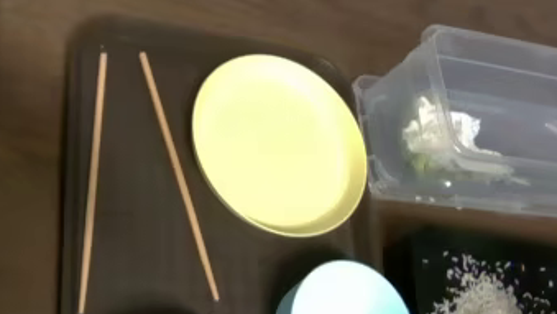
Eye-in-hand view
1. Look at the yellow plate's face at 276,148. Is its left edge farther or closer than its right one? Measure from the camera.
Closer.
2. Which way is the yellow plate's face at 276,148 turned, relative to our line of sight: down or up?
Up.
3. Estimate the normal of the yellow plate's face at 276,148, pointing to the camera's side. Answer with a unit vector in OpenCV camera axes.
[0.52, -0.37, -0.77]
